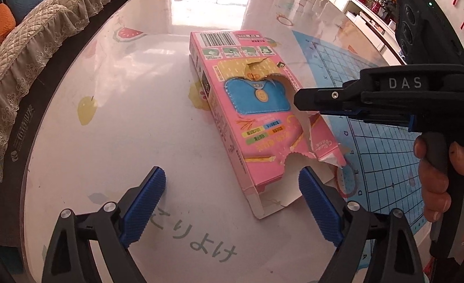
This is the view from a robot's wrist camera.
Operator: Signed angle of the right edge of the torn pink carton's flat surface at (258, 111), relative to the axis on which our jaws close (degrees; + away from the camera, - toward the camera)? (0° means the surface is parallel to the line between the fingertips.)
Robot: 13
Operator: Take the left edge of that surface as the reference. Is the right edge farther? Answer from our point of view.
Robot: Yep.
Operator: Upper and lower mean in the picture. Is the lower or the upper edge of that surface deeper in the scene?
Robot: Upper.
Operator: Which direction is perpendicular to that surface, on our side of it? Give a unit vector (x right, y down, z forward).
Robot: (0.23, -0.35, -0.91)
